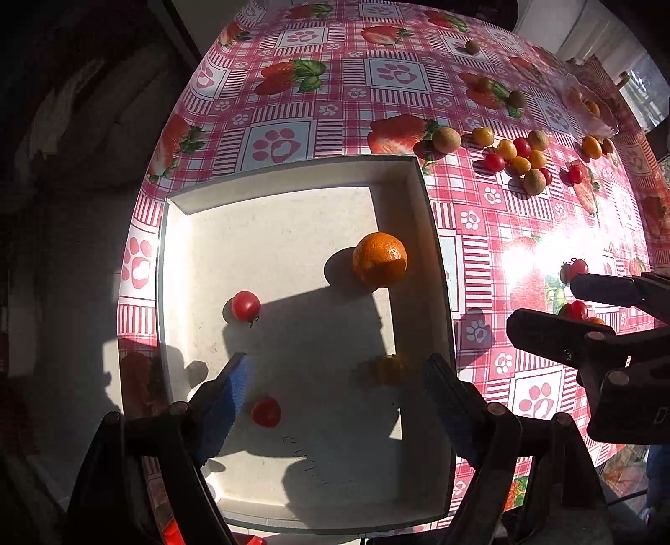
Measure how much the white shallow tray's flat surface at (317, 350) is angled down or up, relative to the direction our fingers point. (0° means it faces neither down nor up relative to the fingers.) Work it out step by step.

Normal (right, down, forward): [-0.05, -0.19, -0.98]
Fingers: [0.00, -0.21, 0.98]
Result: Up by 23 degrees

